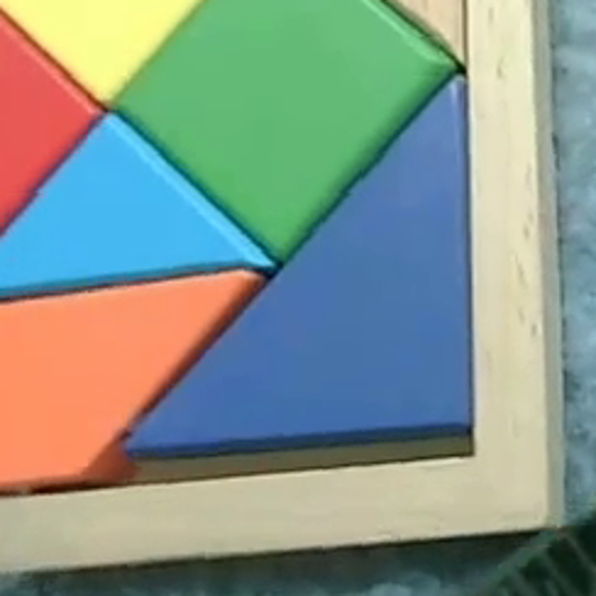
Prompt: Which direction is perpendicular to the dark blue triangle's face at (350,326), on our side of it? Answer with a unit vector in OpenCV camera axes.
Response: (-0.46, -0.22, -0.86)

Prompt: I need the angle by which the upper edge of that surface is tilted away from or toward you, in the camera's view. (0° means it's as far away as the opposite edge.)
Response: Away by 13 degrees.

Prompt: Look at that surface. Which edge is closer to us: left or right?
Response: Right.

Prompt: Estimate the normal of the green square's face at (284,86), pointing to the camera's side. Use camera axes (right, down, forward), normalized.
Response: (-0.45, -0.26, -0.85)

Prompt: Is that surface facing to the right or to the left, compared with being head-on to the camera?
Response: Left.

